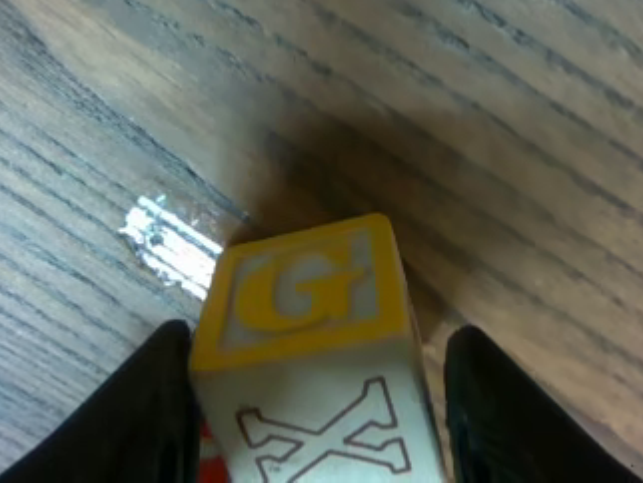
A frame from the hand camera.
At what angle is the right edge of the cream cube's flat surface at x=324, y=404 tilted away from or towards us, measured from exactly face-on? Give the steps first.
Normal (right, down, forward): (-0.01, 0.46, -0.89)
Result: 1° towards us.
